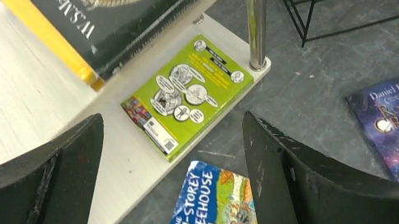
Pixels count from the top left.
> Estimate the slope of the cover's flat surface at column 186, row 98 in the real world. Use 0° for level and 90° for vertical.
1°.
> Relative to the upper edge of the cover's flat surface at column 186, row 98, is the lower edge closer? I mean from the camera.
Yes.
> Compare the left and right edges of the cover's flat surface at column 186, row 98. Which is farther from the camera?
The left edge.
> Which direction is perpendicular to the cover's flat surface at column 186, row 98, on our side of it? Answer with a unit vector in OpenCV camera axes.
x=-0.14, y=-0.33, z=-0.93
